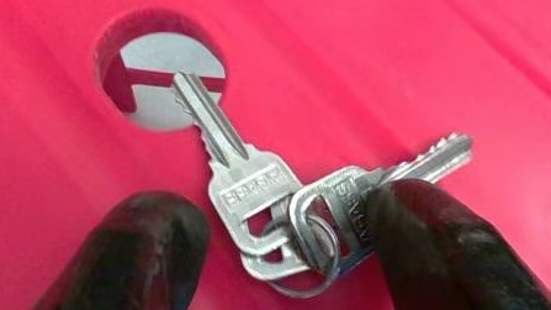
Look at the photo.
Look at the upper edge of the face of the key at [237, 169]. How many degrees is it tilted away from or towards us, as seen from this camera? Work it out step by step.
Normal (right, down, forward): [0.05, -0.43, -0.90]
Result: away by 24 degrees

